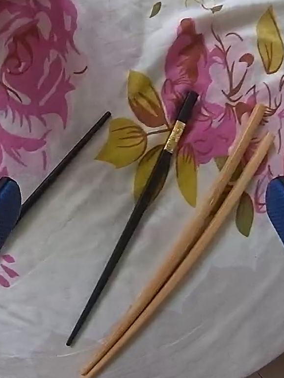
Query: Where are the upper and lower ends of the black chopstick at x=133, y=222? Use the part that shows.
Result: x=195, y=92 and x=66, y=345
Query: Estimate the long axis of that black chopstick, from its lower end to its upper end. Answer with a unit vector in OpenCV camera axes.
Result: (0.43, -0.90, -0.09)
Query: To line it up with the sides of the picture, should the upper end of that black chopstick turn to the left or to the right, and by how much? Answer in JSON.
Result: {"turn": "left", "degrees": 27}
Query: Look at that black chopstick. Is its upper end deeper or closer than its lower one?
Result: Closer
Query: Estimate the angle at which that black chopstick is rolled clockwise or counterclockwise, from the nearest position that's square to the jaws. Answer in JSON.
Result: {"direction": "CW", "degrees": 28}
